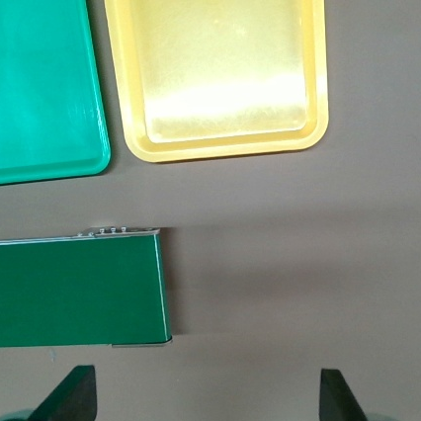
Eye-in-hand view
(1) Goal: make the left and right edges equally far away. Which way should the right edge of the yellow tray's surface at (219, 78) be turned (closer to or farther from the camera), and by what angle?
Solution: Turn it 6 degrees farther from the camera
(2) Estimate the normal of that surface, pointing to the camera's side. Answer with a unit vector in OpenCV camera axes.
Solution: (-0.14, 0.17, -0.98)
